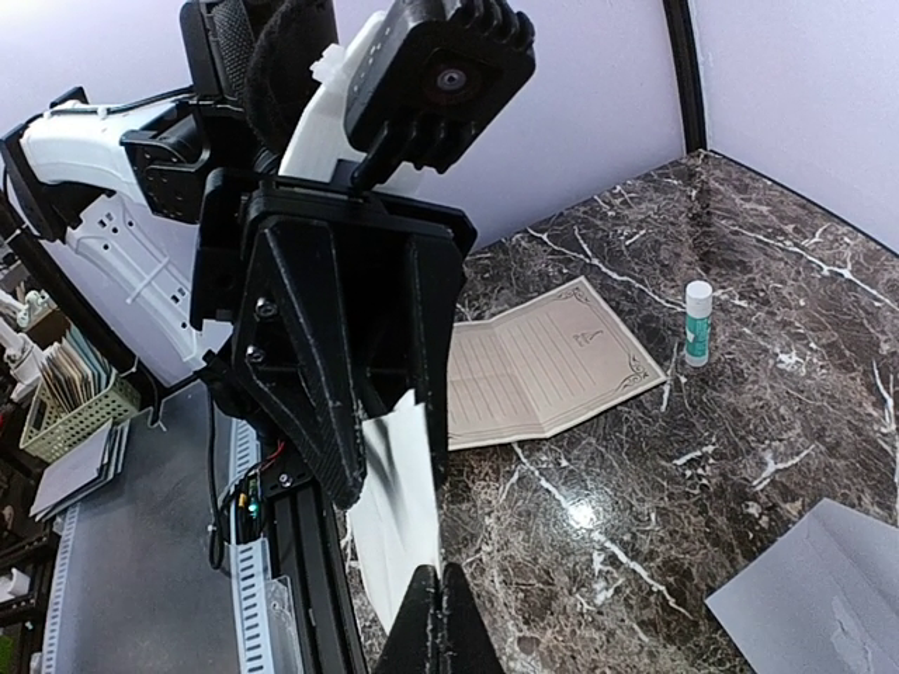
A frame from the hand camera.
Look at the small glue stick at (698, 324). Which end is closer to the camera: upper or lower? upper
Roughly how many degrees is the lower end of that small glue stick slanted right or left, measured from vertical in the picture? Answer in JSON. {"direction": "left", "degrees": 2}
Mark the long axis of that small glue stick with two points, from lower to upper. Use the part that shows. (696, 367) and (698, 281)
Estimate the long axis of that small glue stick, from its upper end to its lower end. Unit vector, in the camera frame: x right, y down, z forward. x=0.33, y=0.71, z=0.63
